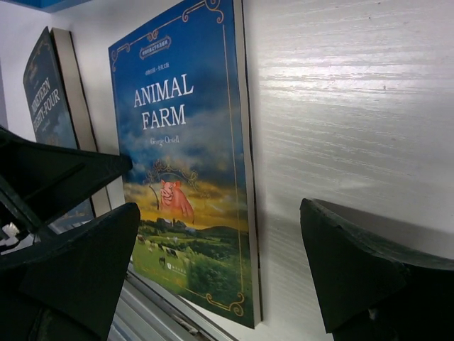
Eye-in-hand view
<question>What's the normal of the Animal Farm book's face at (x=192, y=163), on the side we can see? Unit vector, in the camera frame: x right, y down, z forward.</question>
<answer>(-0.64, 0.15, -0.76)</answer>
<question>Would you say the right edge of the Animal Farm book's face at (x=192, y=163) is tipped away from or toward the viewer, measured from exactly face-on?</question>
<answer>Toward</answer>
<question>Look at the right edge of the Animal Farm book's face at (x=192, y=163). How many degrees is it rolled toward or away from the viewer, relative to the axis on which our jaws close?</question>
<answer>Toward by 39 degrees</answer>
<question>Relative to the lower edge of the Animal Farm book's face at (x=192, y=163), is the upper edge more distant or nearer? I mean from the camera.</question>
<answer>Nearer</answer>
